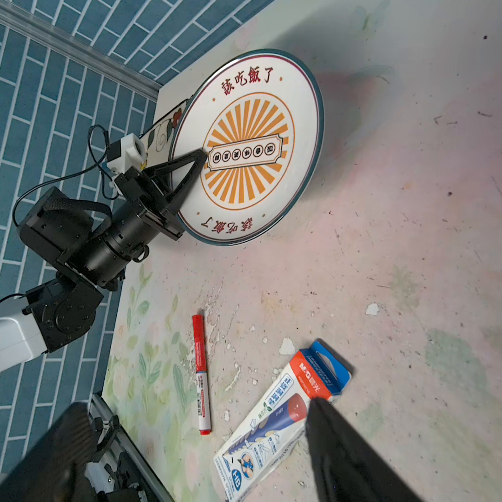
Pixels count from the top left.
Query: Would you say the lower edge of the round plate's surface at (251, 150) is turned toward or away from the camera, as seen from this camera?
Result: toward the camera
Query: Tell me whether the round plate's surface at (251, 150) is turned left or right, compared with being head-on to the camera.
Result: left
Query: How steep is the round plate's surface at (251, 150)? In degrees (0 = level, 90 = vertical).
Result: 12°
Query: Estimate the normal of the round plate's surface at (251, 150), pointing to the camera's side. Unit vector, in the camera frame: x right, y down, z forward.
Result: x=-0.55, y=-0.10, z=-0.83
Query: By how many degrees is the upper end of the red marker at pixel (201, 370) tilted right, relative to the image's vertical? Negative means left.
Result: -3
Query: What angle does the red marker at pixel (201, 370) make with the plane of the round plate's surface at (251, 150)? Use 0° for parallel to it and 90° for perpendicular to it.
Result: 9°
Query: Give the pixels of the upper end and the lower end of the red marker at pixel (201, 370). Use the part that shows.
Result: (198, 314) and (205, 434)
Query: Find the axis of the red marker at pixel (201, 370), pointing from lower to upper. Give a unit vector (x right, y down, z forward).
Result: x=-0.13, y=-0.92, z=0.38
